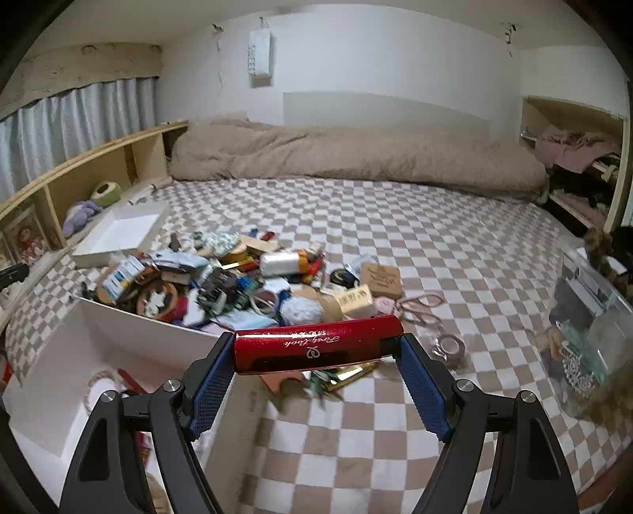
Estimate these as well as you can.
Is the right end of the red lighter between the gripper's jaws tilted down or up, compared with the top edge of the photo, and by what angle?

7 degrees up

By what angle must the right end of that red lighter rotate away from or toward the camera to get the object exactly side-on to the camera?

Turn it 5 degrees toward the camera

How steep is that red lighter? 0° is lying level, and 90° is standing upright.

1 degree

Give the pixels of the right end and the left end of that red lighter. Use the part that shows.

(403,333) and (233,354)

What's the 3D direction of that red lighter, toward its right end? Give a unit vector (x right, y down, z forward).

x=0.99, y=-0.09, z=0.10

